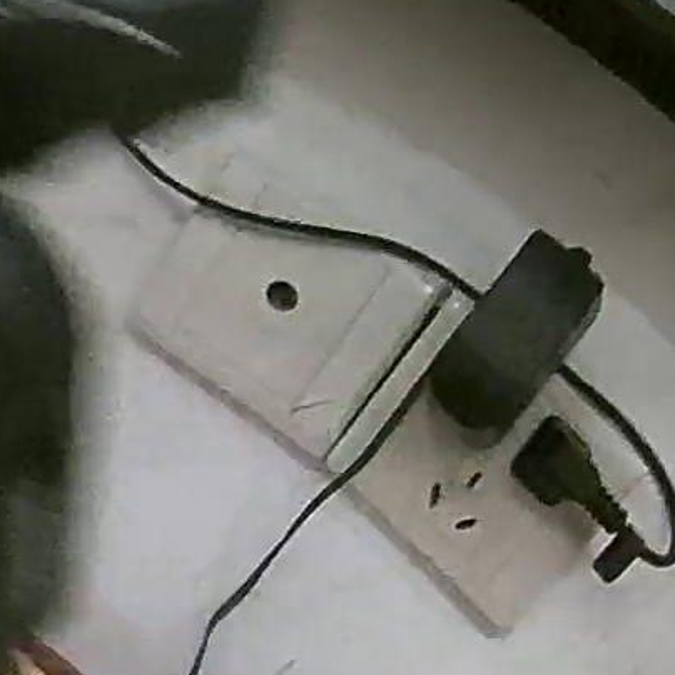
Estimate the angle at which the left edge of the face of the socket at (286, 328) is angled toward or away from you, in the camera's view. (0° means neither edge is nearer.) 8 deg away from me
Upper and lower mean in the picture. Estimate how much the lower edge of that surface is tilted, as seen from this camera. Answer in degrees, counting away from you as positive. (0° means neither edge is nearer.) -10
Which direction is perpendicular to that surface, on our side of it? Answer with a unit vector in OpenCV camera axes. (-0.08, -0.16, -0.98)
